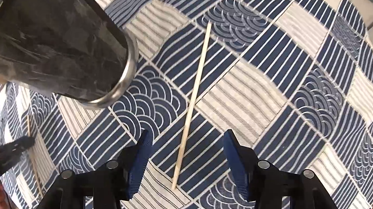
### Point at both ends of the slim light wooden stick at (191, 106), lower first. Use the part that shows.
(171, 190) and (210, 21)

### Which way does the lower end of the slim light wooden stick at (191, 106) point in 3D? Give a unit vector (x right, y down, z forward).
[-0.22, 0.97, -0.12]

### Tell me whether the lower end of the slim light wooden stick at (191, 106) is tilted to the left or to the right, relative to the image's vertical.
left

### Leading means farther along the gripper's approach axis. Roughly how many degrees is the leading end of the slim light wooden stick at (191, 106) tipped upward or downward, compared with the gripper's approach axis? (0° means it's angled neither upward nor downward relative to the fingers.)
up by 64 degrees

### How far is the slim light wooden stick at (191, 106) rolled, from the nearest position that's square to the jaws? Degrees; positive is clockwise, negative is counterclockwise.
14

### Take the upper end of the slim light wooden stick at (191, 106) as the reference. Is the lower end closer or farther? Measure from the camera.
closer

